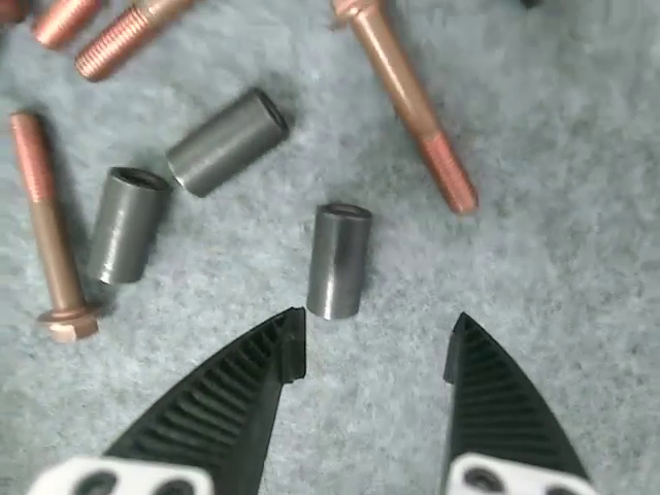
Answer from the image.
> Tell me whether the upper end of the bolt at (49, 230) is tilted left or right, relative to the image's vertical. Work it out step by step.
Ends: upper (22, 112); lower (76, 340)
Result: left
